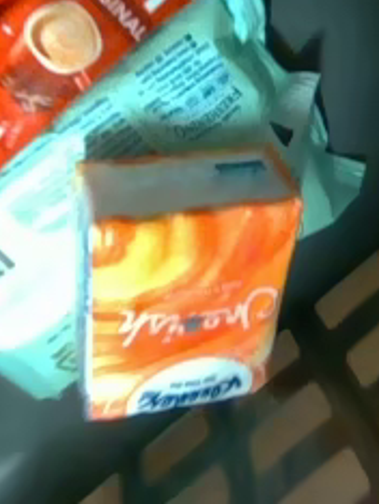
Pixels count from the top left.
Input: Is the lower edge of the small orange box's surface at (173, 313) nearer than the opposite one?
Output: Nope
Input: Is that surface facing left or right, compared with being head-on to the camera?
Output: Right
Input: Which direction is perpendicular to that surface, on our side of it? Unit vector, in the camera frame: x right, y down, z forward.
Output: x=0.26, y=0.68, z=-0.69
